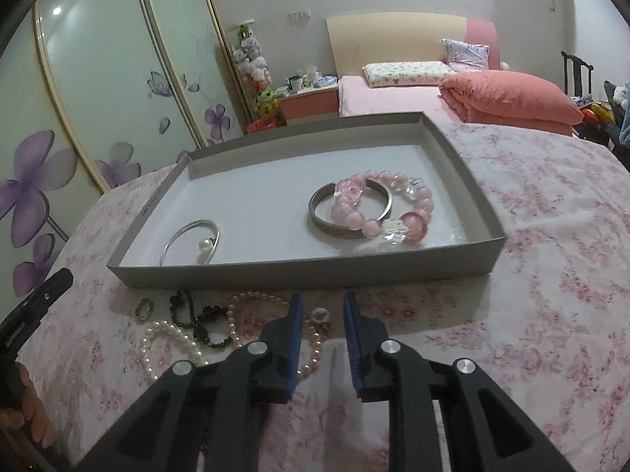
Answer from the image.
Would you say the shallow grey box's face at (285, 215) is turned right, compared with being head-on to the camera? nope
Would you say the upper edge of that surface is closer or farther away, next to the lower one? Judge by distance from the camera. farther away
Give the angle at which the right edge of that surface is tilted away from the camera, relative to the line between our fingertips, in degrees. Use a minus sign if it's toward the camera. -12
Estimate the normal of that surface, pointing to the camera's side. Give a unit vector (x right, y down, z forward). x=-0.22, y=-0.67, z=-0.71
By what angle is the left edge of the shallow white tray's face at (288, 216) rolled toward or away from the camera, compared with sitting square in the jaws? 12 deg away from the camera
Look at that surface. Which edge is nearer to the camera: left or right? the right edge
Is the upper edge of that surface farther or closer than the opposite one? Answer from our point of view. farther
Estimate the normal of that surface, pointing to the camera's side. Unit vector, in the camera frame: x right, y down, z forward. x=-0.22, y=-0.67, z=-0.71
